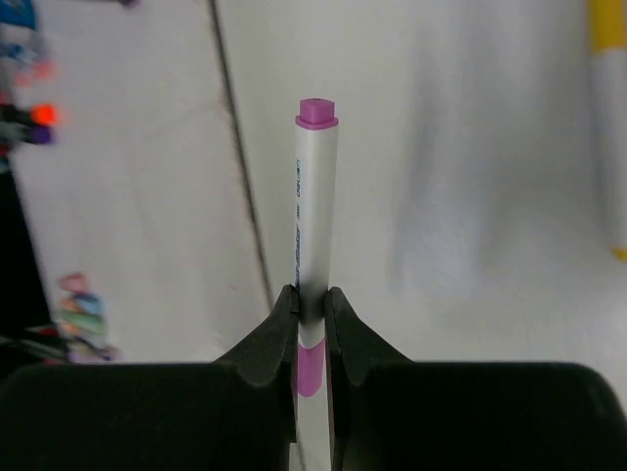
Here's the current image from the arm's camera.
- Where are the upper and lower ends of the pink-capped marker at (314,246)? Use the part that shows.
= (318,98) and (309,396)
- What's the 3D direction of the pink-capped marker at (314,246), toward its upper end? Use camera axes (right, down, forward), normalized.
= x=0.03, y=-0.88, z=-0.48
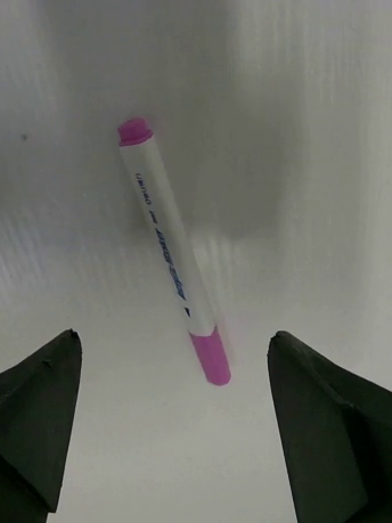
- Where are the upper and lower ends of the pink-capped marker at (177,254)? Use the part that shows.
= (129,120) and (224,384)
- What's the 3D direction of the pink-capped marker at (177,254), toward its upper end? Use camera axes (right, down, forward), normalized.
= x=-0.29, y=-0.85, z=-0.44
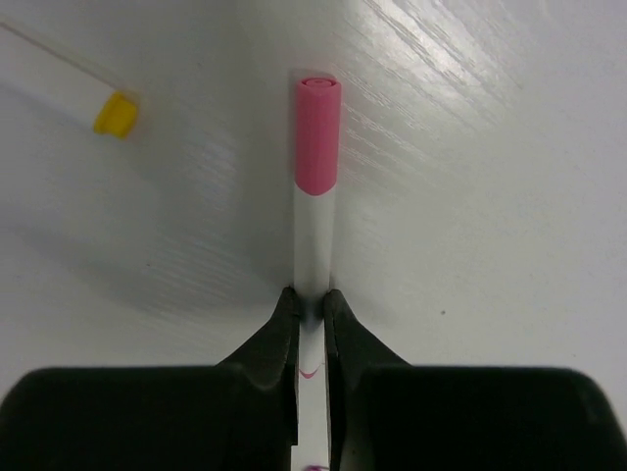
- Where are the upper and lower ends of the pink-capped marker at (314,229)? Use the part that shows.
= (319,77) and (310,378)
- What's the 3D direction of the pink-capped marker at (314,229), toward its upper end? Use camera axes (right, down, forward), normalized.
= x=0.02, y=-0.82, z=-0.57
